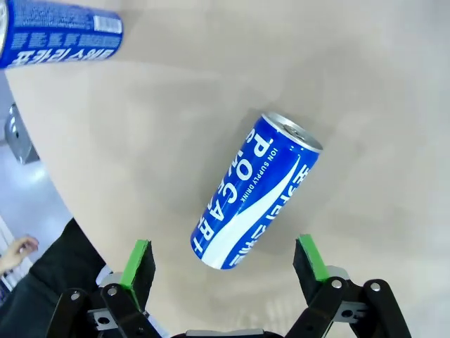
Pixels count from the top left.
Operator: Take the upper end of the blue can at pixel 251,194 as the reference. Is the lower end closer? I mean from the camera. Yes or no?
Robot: no
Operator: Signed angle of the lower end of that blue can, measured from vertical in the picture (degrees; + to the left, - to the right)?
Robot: 33
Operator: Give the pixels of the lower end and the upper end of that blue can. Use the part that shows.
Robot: 205,263 and 296,124
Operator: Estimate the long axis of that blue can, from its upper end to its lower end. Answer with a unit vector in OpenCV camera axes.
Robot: (-0.44, 0.79, 0.42)
